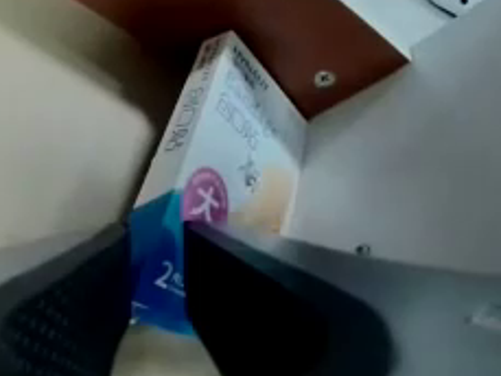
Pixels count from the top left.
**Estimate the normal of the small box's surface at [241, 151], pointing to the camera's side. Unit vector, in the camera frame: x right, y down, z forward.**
(0.82, -0.04, -0.57)

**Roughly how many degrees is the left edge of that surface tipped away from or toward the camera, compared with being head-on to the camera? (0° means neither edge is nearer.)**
Toward by 54 degrees

